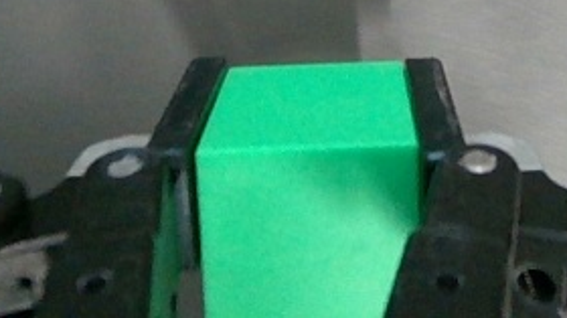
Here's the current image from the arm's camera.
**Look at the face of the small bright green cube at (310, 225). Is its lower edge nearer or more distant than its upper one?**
more distant

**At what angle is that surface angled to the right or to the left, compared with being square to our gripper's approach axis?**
right by 4 degrees

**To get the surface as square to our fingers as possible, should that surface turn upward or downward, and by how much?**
turn it up by 1 degree

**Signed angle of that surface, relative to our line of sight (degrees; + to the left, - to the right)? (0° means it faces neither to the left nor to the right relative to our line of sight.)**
0

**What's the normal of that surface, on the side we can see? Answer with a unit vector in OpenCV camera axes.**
x=-0.04, y=0.47, z=-0.88

